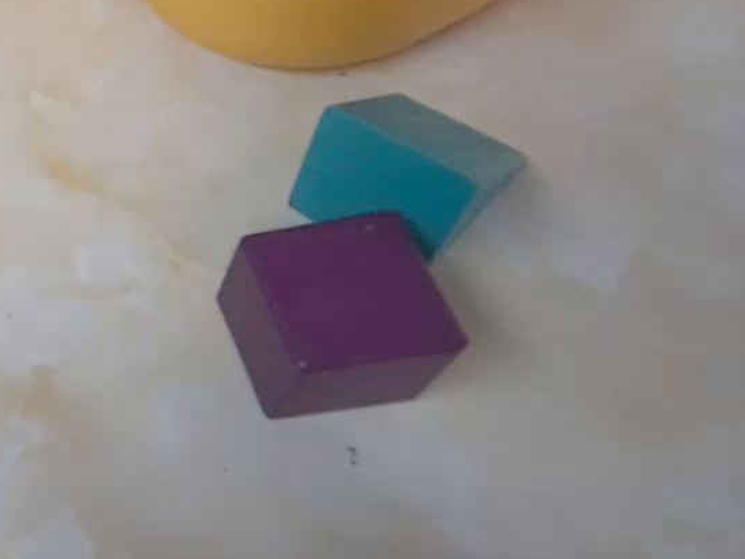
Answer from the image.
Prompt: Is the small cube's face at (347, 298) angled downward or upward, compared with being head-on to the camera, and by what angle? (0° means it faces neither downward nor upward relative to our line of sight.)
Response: 25° up

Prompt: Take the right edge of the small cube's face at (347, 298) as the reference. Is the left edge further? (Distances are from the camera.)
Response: no

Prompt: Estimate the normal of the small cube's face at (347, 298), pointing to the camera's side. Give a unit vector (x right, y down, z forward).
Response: [0.27, -0.42, -0.87]

